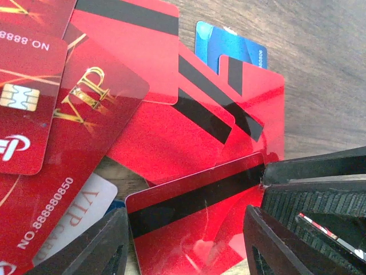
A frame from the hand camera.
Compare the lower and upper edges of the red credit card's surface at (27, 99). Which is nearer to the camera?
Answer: Lower.
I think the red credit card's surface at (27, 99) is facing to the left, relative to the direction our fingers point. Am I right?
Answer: No.
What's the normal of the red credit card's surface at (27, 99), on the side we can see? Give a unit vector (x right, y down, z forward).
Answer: (0.42, -0.17, -0.89)
